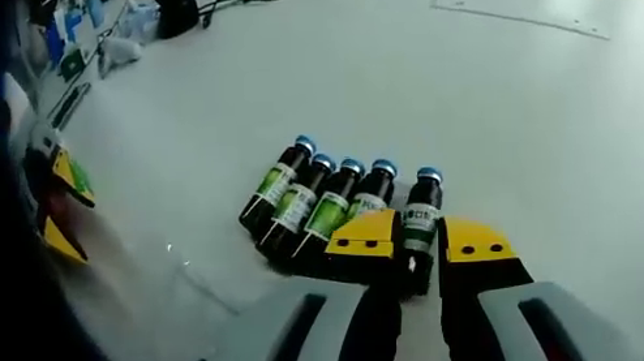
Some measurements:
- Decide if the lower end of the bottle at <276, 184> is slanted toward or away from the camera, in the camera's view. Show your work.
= Ends: lower <245, 230>; upper <308, 138>
Axis, upper to lower (right, down, forward): x=-0.47, y=0.77, z=-0.43
Result: Toward.
